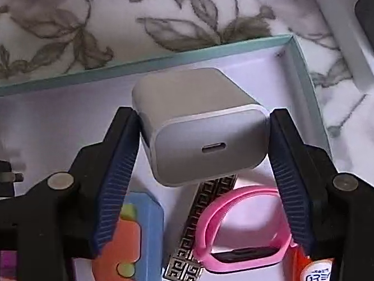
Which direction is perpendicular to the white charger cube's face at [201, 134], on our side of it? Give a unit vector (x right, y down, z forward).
(0.10, 0.48, -0.87)
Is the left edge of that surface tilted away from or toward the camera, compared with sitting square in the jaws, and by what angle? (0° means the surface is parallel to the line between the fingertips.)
Toward the camera by 8 degrees
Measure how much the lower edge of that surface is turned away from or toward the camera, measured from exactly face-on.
Away from the camera by 28 degrees
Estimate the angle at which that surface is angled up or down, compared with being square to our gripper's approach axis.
Up by 5 degrees
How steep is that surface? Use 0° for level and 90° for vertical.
36 degrees
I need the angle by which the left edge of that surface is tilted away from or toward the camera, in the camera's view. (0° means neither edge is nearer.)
Toward the camera by 9 degrees
